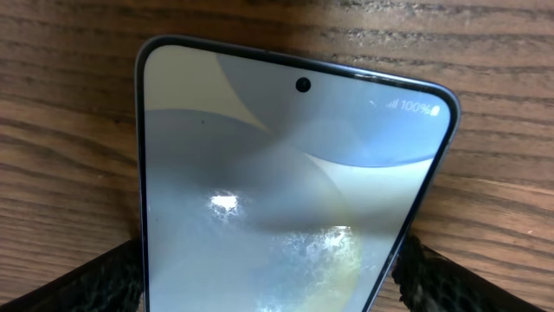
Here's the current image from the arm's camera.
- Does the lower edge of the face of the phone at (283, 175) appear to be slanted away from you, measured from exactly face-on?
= Yes
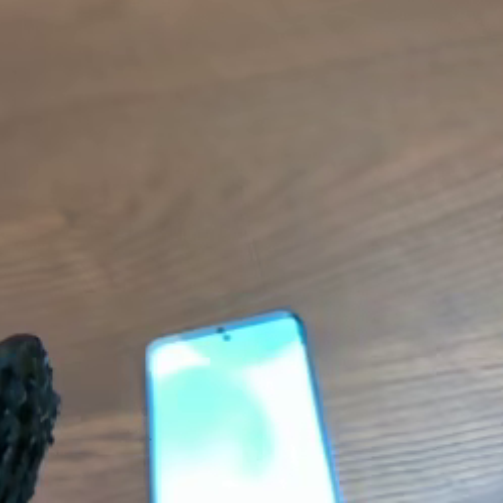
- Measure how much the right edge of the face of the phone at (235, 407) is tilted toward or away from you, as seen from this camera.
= 12 degrees toward me
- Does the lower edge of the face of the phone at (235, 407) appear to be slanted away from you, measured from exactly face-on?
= No
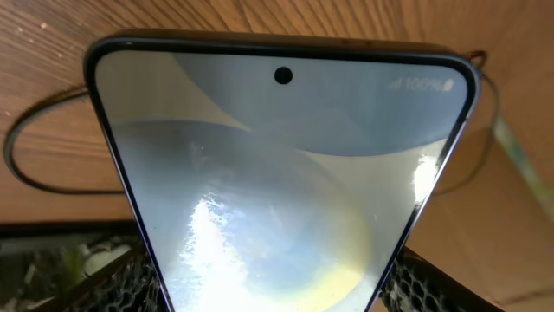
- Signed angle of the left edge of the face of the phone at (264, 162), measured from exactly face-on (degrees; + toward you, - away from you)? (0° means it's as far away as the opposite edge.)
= -4
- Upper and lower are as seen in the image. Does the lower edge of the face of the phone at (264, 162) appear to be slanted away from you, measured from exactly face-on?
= Yes
